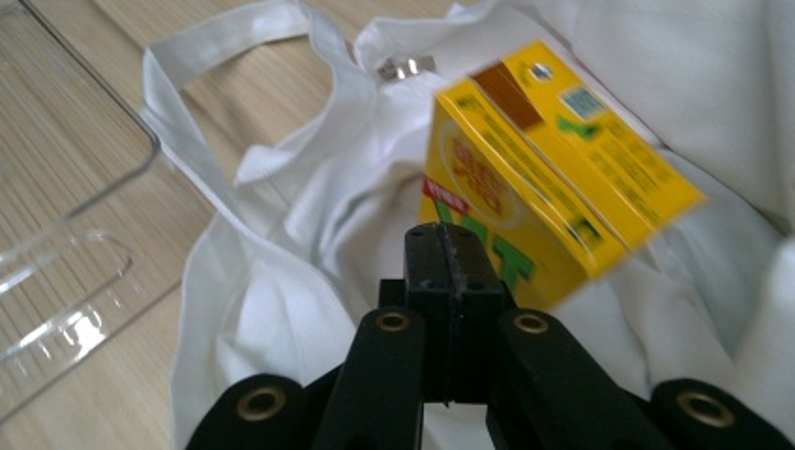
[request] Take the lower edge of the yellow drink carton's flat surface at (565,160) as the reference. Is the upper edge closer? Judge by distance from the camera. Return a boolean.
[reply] False
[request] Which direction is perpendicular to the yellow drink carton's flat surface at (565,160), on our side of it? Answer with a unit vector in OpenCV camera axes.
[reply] [-0.03, -0.40, -0.91]
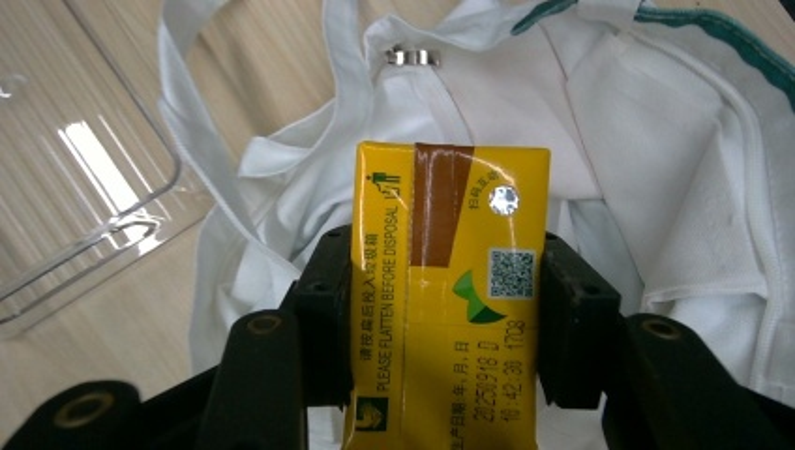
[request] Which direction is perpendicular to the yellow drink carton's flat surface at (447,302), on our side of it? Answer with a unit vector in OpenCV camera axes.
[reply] [0.01, -0.05, -1.00]
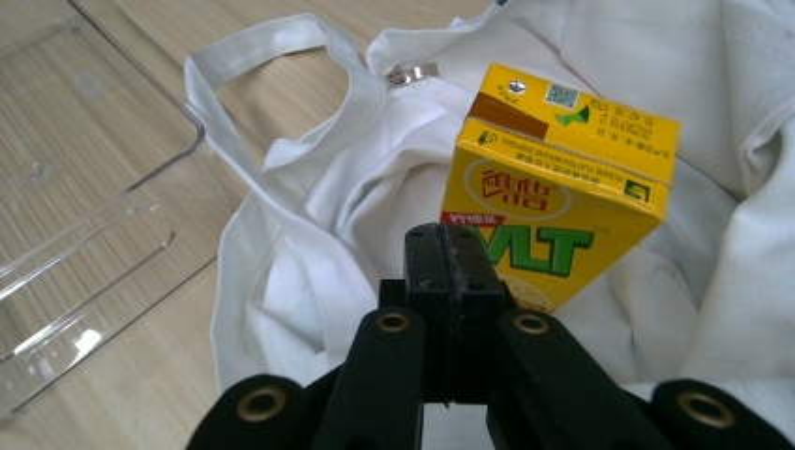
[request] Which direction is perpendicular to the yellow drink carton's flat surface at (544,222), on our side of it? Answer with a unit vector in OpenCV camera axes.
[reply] [-0.38, 0.77, -0.51]
